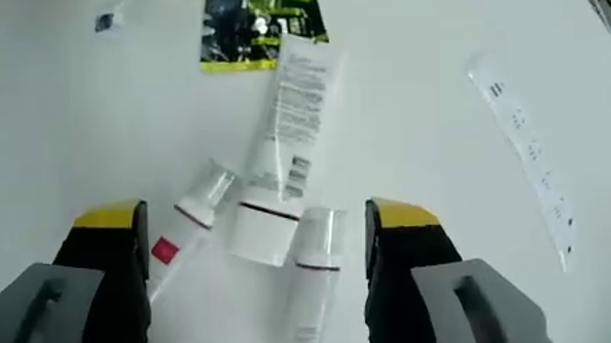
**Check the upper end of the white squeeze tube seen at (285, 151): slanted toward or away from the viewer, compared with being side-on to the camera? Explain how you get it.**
Ends: upper (311, 40); lower (255, 260)
Axis, lower to upper (right, down, forward): x=0.19, y=-0.93, z=0.33
Result: Away

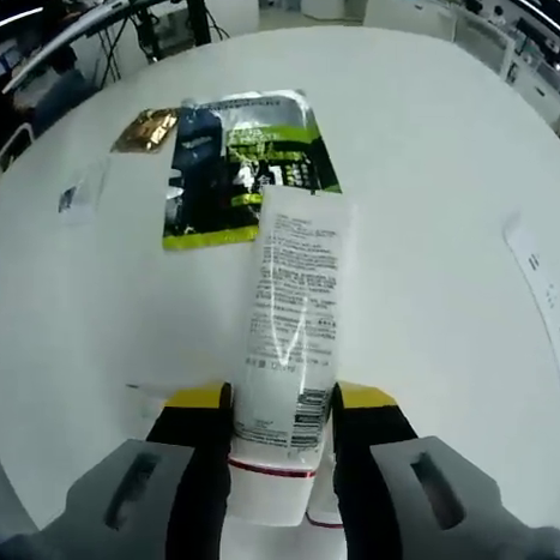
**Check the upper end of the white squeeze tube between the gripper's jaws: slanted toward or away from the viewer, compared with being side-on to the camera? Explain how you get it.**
Ends: upper (307, 188); lower (264, 524)
Axis, lower to upper (right, down, forward): x=0.13, y=-0.91, z=0.40
Result: Away

